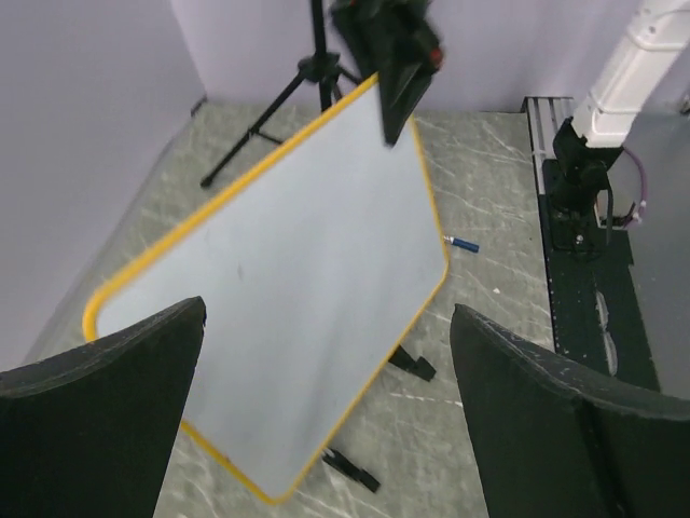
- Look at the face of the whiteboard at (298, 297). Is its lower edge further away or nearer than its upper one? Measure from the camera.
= Further away
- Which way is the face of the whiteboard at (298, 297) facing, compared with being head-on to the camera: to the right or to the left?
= To the right
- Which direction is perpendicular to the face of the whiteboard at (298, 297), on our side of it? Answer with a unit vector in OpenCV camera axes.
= [0.72, 0.17, -0.67]
